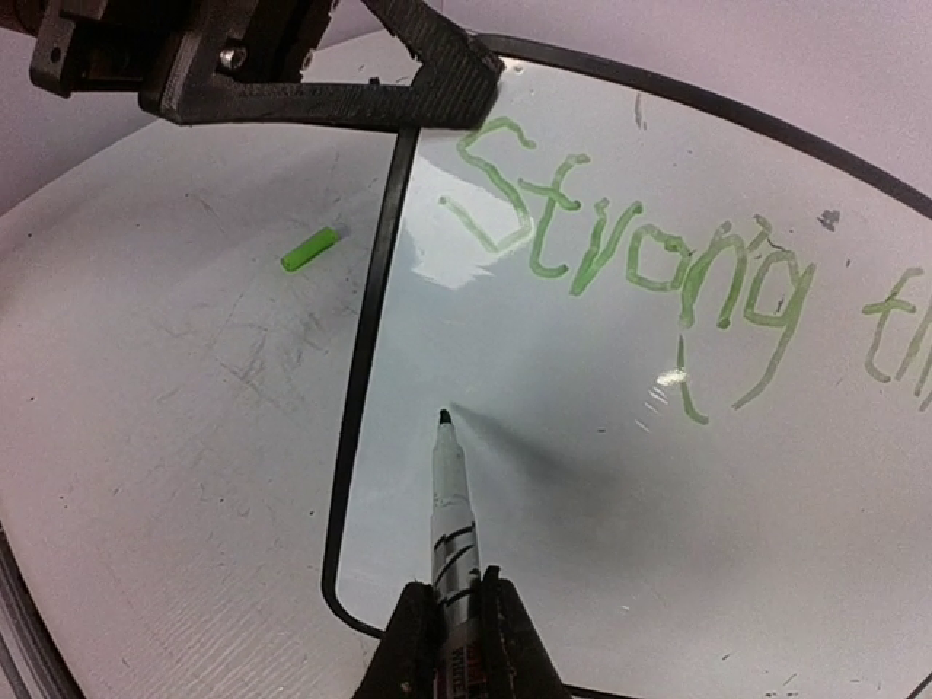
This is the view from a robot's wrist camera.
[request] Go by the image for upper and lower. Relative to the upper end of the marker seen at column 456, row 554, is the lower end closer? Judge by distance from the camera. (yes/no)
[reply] Yes
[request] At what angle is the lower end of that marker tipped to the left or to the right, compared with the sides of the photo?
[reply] Right by 4 degrees
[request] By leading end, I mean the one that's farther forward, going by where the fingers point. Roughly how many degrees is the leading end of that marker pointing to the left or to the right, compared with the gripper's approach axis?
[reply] Left by 3 degrees
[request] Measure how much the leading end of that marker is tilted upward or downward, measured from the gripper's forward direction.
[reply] Up by 2 degrees
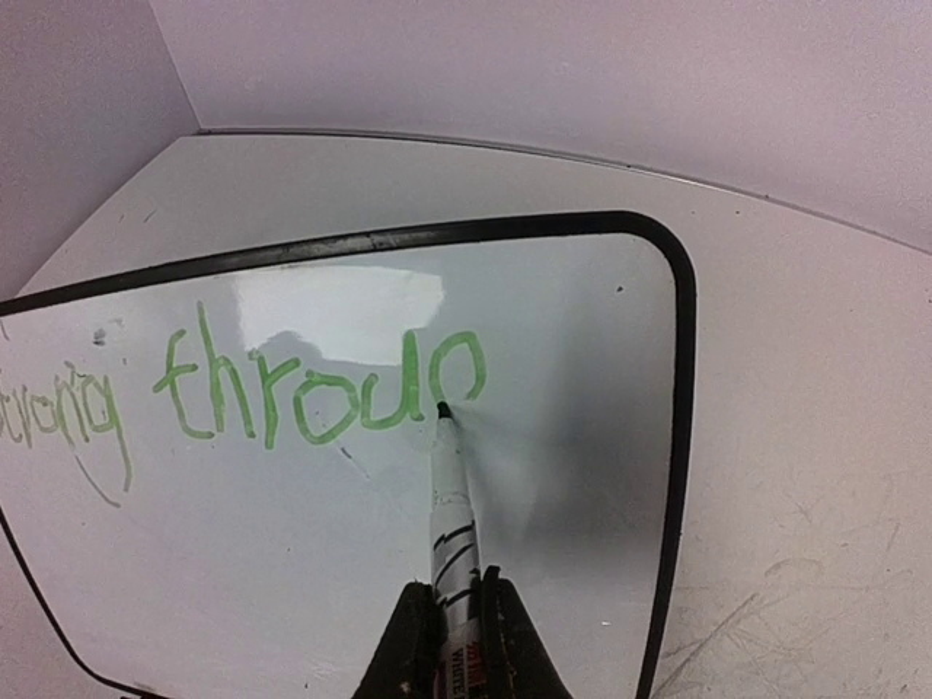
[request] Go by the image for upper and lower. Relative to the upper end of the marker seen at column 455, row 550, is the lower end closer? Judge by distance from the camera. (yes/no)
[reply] Yes
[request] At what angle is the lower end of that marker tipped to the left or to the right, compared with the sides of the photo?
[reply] Right by 4 degrees
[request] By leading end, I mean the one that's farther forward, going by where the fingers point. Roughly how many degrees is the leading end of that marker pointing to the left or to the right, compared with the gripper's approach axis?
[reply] Left by 3 degrees
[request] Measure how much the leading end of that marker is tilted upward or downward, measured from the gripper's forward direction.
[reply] Down by 5 degrees
